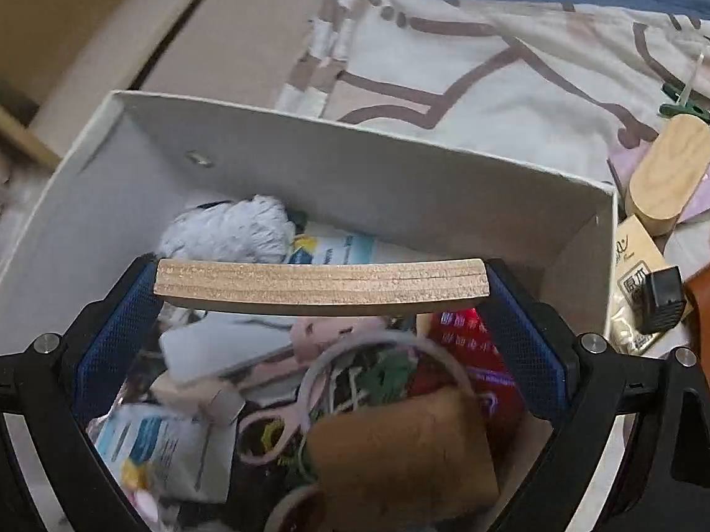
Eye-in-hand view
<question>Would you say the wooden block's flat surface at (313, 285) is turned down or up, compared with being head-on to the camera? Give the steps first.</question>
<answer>Normal (right, down, forward): [0.06, -0.33, -0.94]
Result: up</answer>
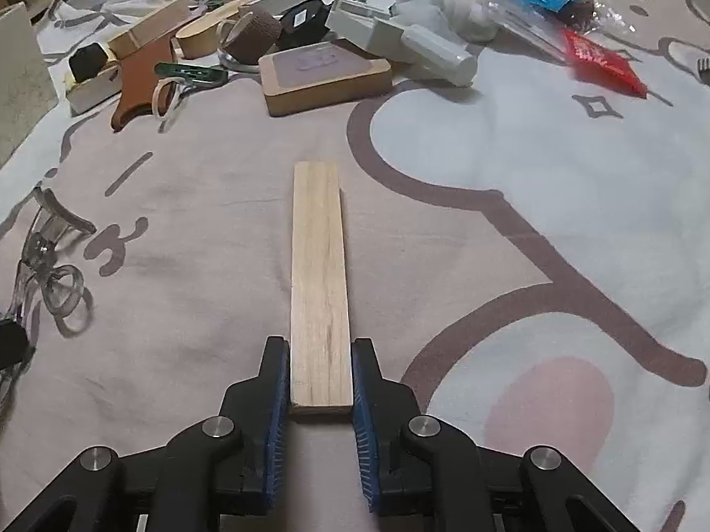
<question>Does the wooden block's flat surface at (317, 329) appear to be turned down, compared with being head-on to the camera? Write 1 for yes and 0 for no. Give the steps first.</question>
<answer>Normal (right, down, forward): [0.01, -0.58, -0.81]
Result: 0</answer>
